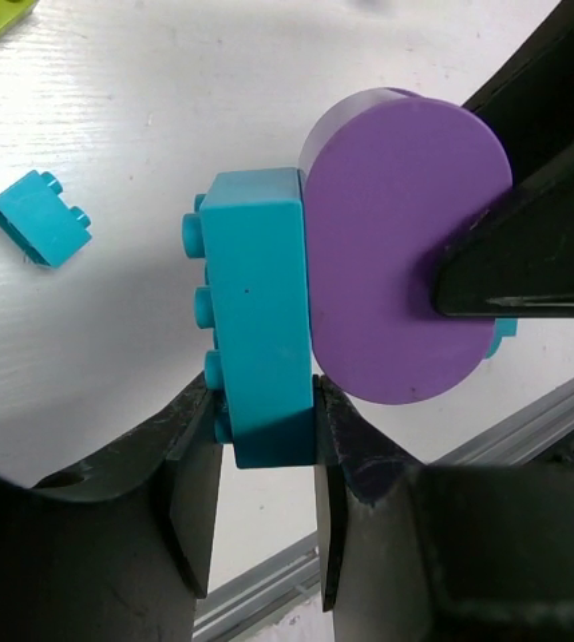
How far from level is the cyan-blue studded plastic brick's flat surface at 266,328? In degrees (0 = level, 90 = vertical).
42 deg
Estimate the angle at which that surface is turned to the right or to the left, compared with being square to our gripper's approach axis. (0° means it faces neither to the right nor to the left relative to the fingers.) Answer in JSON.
{"direction": "left", "degrees": 1}
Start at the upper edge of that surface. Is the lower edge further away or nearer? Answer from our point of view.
further away
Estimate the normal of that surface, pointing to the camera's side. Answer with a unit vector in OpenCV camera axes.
x=-0.03, y=0.47, z=-0.88
